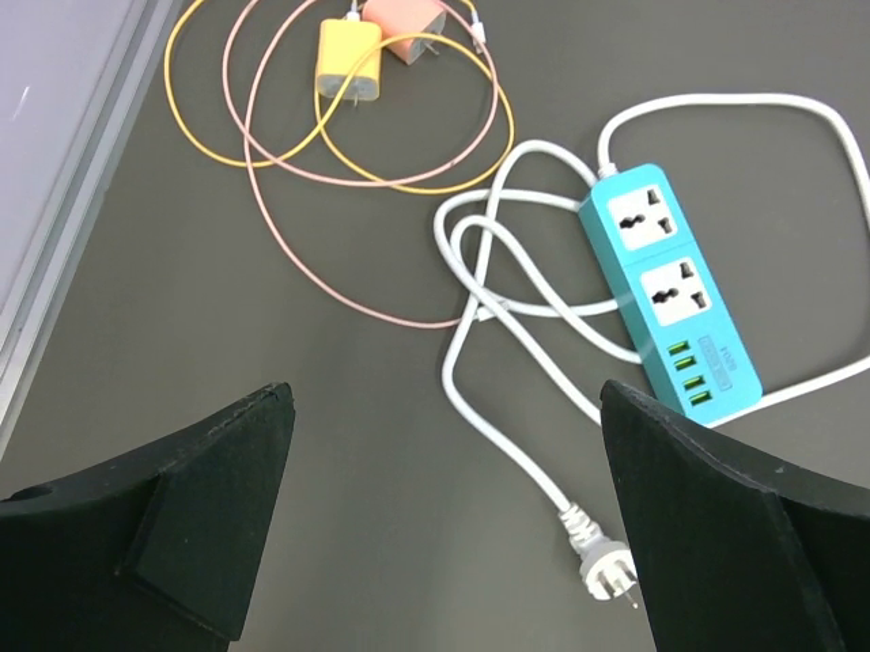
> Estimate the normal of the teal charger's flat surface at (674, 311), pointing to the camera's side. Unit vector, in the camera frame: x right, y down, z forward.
x=-0.06, y=-0.15, z=-0.99
